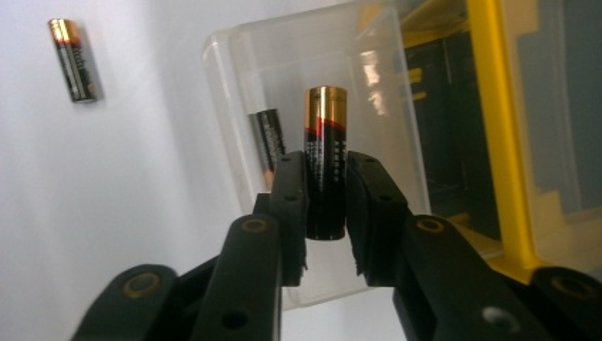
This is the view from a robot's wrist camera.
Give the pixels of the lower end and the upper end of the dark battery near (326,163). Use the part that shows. (327,239) and (324,87)
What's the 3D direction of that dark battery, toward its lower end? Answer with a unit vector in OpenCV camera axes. [0.02, 1.00, -0.01]
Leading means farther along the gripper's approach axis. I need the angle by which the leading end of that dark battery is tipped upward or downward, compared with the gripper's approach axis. 72 deg up
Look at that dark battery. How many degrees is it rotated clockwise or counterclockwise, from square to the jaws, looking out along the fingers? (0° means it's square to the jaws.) 1 deg CCW
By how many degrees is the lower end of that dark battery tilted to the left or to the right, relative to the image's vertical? 1 deg right
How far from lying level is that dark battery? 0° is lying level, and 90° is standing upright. 7 deg
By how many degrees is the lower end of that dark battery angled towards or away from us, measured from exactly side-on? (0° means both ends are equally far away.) 2 deg towards
